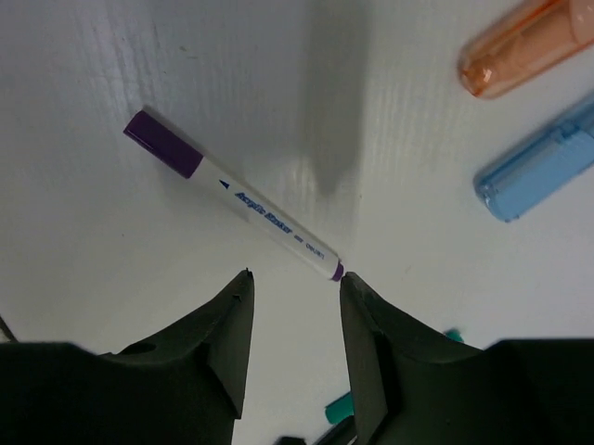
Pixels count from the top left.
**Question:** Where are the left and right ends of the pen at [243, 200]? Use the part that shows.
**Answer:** [132, 118] and [344, 274]

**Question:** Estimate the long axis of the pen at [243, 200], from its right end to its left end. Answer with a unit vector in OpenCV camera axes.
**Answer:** (-0.71, -0.55, -0.44)

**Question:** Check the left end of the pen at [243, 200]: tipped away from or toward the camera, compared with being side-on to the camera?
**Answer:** Toward.

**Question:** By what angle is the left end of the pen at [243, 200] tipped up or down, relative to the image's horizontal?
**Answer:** Up by 36 degrees.

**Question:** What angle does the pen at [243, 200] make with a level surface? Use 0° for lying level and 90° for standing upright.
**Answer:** 1 degree.

